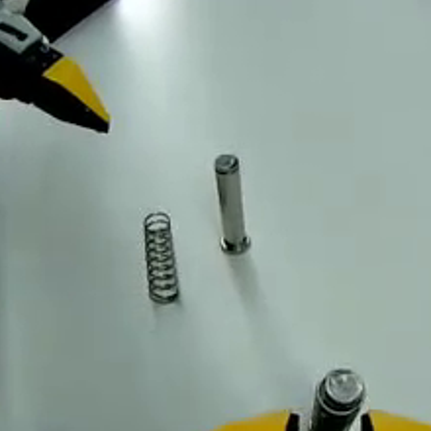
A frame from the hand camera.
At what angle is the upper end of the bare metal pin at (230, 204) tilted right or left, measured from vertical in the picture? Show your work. Ends: upper (226, 154); lower (236, 254)
Result: 6 degrees left
